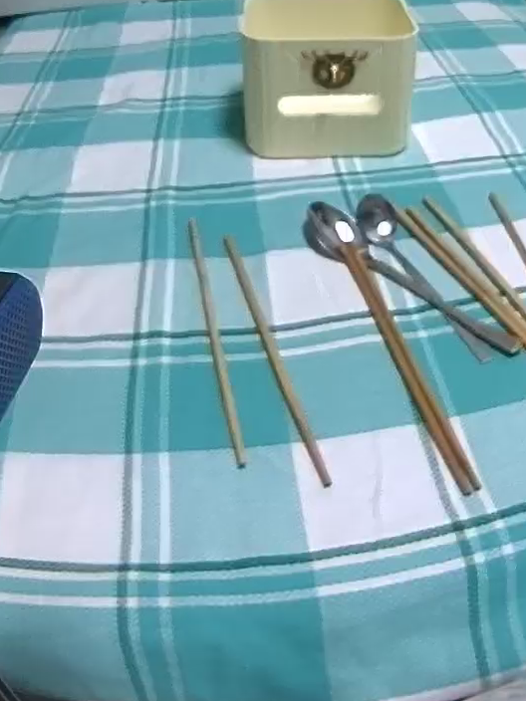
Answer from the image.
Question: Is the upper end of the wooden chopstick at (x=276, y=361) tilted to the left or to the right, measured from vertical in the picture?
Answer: left

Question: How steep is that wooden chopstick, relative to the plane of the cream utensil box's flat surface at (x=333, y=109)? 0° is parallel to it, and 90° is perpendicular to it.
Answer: 73°

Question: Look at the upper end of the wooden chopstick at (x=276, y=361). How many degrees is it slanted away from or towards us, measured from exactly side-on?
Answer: 39° away

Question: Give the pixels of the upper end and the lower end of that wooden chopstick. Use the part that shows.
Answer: (x=226, y=235) and (x=328, y=486)

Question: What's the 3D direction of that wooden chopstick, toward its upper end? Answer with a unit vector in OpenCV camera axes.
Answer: (-0.27, -0.74, 0.62)

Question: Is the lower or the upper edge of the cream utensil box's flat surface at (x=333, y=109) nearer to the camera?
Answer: upper

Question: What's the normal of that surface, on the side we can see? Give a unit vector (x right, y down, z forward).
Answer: (-0.01, 0.79, -0.61)

